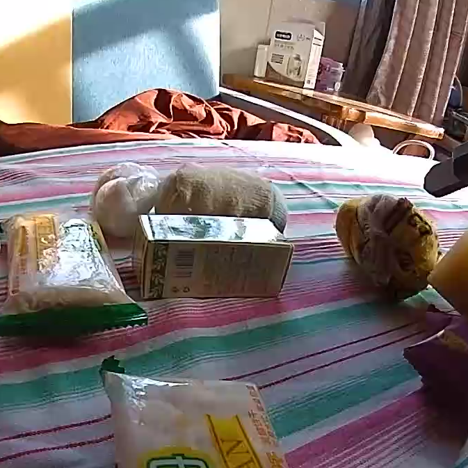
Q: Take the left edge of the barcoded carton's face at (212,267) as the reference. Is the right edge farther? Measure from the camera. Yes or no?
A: Yes
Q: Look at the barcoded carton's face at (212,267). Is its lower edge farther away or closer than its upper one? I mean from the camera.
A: Farther away
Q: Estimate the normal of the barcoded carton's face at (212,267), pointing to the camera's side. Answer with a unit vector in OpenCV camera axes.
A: x=0.32, y=0.40, z=-0.86
